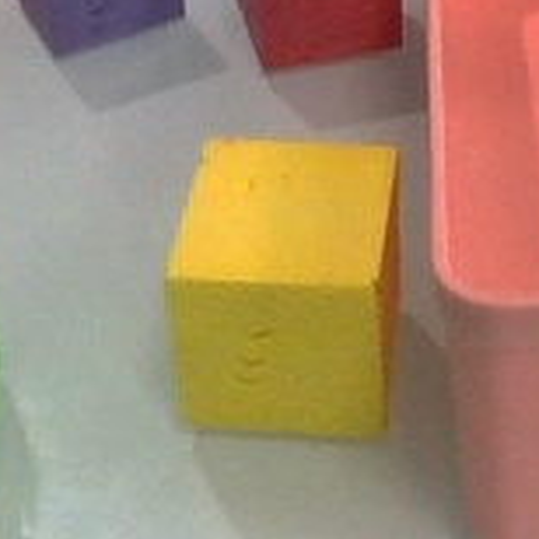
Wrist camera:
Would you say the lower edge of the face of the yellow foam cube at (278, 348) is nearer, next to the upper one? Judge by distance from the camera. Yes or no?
no

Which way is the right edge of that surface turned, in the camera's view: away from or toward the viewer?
toward the viewer

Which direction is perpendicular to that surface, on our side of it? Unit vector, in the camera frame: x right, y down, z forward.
(-0.20, 0.68, -0.70)

